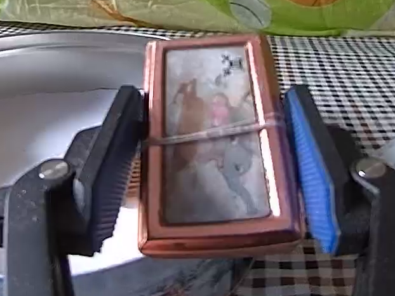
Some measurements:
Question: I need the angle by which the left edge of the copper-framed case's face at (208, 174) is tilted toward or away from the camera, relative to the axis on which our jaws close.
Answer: Away by 1 degree

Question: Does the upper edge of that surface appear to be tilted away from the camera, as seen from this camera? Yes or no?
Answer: Yes

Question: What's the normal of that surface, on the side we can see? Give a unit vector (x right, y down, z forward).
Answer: (-0.03, -0.41, -0.91)

